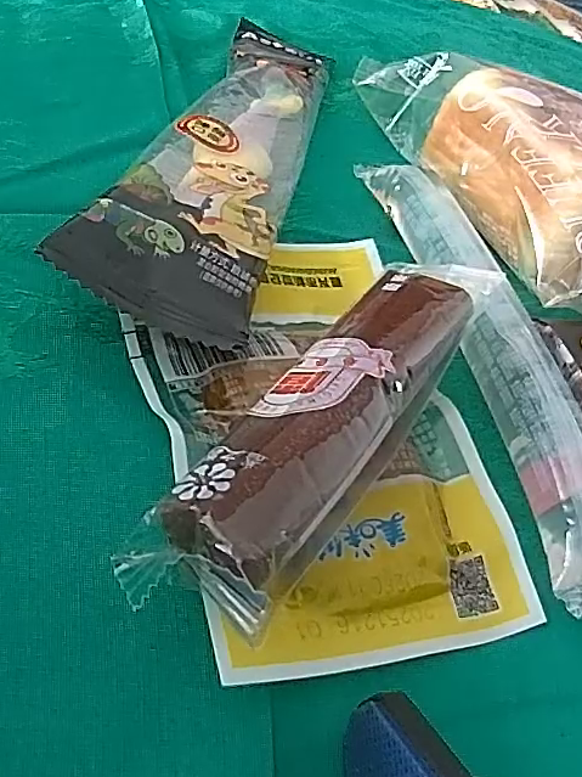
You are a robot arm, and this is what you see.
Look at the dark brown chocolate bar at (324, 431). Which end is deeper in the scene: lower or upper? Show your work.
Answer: Ends: upper (449, 276); lower (190, 580)
Axis, lower to upper (right, down, forward): [0.51, -0.52, 0.69]
Result: The upper end.
